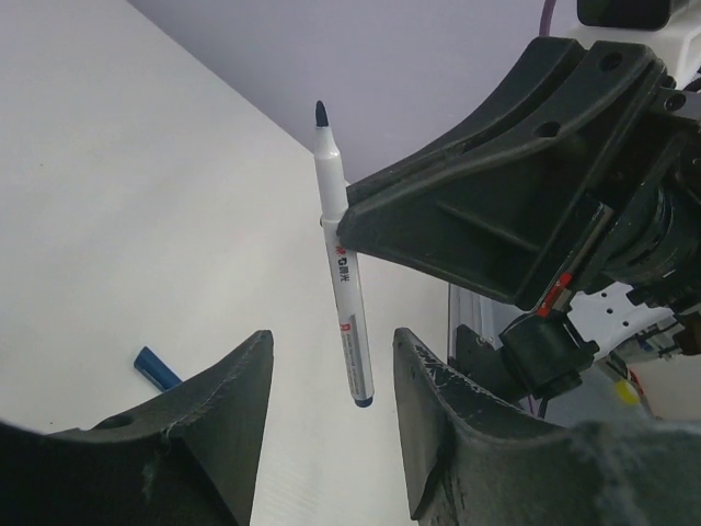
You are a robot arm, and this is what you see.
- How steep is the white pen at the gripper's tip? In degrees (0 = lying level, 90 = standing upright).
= 44 degrees.
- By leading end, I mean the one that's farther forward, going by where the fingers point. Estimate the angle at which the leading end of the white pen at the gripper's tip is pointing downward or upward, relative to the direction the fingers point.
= Up by 73 degrees.
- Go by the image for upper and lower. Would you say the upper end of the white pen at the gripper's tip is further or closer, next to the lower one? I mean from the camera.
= Closer.
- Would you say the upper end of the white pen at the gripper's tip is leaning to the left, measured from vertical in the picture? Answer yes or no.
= Yes.
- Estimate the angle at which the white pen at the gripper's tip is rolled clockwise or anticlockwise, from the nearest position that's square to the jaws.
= Anticlockwise by 8 degrees.
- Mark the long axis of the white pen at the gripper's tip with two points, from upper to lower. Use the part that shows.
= (316, 101) and (365, 407)
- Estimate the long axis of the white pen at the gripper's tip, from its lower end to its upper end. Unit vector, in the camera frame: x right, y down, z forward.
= [-0.13, -0.86, -0.50]
